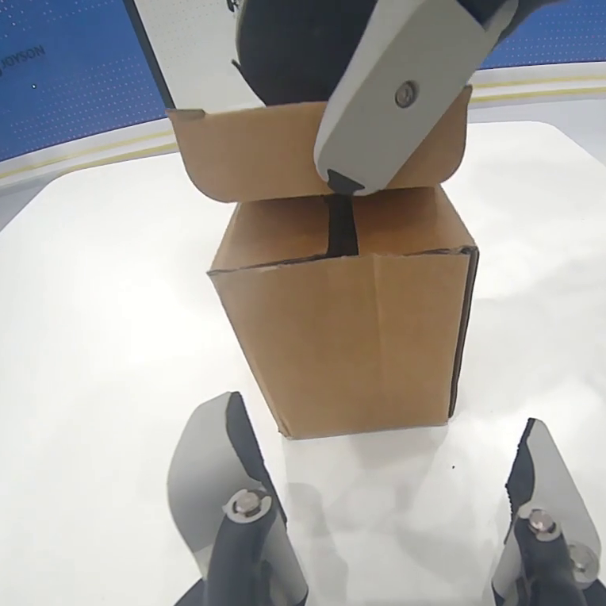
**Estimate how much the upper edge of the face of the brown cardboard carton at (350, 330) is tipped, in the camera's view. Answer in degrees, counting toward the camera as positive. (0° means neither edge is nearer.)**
36

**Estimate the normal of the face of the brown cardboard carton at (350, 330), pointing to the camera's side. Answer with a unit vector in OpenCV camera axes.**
x=-0.06, y=0.54, z=-0.84

